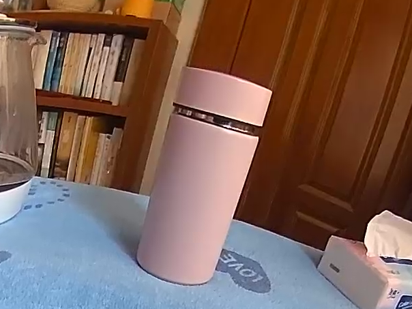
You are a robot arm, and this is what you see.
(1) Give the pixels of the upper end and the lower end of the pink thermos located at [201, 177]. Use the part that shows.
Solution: [234, 75] and [168, 282]
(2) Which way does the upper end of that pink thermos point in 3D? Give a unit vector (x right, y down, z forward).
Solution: (0.30, -0.94, -0.15)
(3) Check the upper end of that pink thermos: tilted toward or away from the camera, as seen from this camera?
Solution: toward
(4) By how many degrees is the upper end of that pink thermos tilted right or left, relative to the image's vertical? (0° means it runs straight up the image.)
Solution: 18° right
